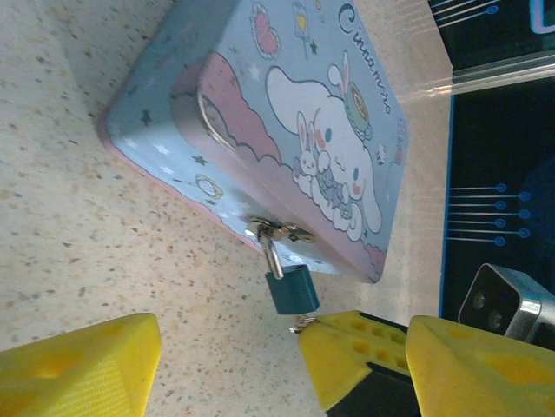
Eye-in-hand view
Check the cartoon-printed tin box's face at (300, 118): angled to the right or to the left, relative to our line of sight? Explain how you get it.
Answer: Normal (right, down, forward): [0.78, 0.01, -0.63]
Result: Right.
